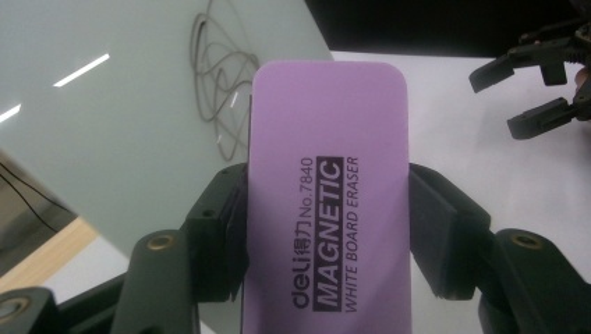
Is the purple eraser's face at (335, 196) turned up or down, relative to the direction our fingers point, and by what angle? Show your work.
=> Normal (right, down, forward): x=0.09, y=-0.08, z=-0.99
Fingers: x=0.00, y=-0.30, z=0.95
Result: up by 22 degrees
